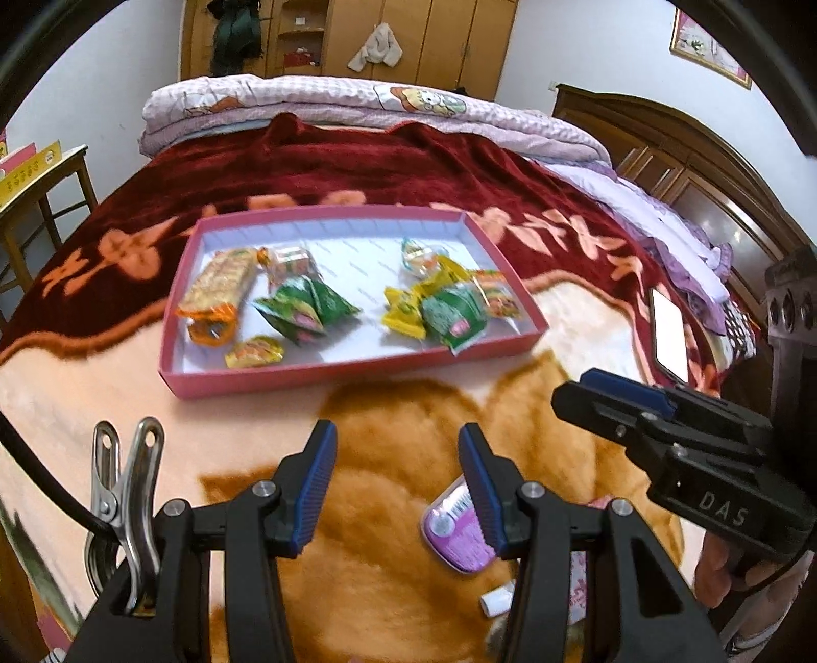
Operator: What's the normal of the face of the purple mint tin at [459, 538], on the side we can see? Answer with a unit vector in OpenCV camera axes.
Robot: [0.18, -0.58, -0.79]
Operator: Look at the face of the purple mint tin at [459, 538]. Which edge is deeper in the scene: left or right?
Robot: right
